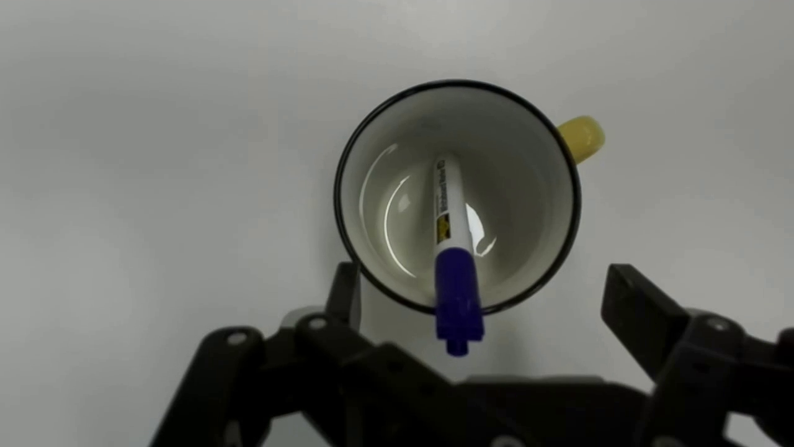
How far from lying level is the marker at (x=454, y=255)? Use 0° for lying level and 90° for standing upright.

45°

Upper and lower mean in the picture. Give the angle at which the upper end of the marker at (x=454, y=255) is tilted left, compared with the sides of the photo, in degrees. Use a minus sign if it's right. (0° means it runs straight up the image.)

4

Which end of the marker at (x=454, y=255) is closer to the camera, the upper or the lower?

Lower

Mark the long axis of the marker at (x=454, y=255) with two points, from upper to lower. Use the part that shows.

(x=446, y=156) and (x=462, y=356)

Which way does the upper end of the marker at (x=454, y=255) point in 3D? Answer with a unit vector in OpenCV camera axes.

(0.05, -0.59, 0.81)

